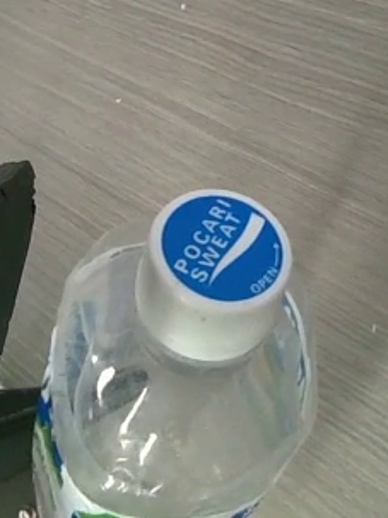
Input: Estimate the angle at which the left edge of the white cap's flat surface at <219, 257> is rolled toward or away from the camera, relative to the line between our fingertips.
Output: 9° toward
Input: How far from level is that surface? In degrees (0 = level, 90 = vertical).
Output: 56°
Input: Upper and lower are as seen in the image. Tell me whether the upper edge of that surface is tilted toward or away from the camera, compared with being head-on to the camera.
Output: Away
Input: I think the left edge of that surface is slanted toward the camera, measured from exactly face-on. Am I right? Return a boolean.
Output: True
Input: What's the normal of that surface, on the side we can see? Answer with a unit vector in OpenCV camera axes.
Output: [0.12, -0.52, -0.84]
